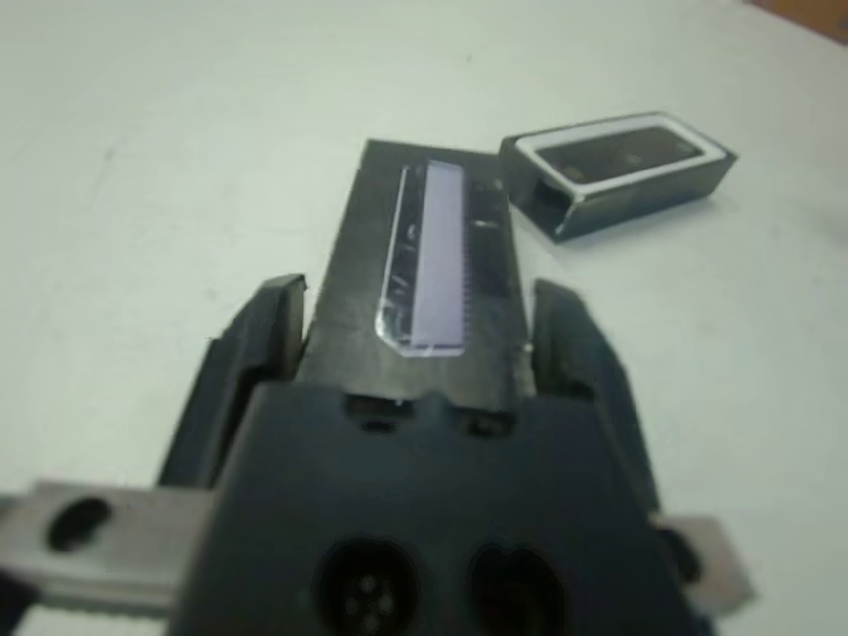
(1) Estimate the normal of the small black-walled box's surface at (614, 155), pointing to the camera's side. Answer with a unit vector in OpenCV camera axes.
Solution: (0.15, -0.61, -0.78)
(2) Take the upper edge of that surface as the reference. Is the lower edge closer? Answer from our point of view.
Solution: yes
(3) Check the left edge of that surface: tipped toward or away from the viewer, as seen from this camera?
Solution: toward
